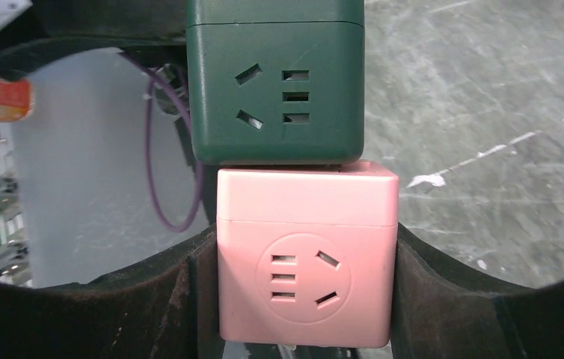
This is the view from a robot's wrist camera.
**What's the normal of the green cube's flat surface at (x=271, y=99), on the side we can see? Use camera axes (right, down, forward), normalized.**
x=-0.14, y=0.10, z=-0.98

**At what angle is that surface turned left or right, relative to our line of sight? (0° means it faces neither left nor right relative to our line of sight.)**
left by 10°

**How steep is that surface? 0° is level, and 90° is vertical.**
24°

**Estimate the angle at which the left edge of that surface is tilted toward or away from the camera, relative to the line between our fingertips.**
away by 1°

